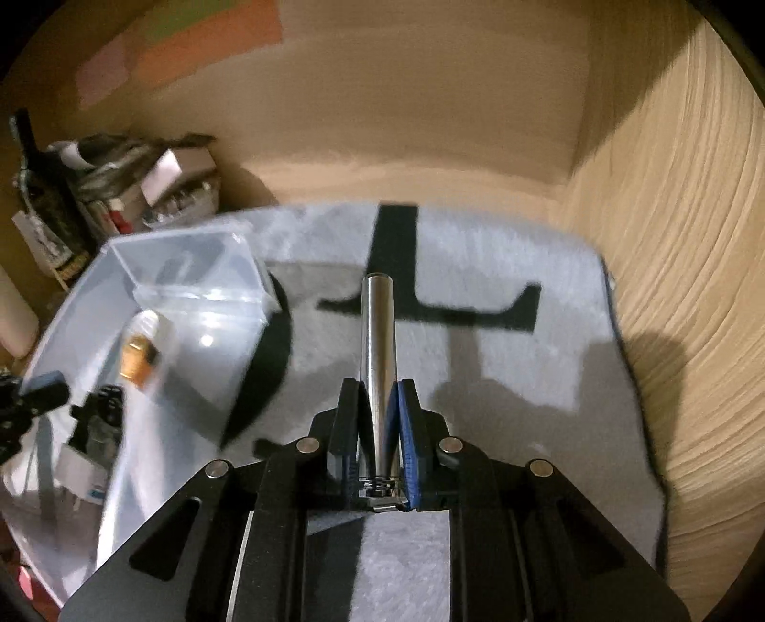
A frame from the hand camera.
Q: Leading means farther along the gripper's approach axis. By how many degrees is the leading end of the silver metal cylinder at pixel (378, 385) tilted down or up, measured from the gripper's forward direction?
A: Up by 39°
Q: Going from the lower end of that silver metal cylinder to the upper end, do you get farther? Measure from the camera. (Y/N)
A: Y
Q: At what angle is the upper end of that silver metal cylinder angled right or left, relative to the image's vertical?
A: 0°
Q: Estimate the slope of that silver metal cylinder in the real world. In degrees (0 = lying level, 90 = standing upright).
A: 3°
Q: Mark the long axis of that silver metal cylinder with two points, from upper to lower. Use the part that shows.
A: (378, 273) and (377, 496)
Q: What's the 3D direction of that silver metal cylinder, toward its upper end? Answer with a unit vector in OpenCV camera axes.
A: [-0.01, -0.80, 0.60]
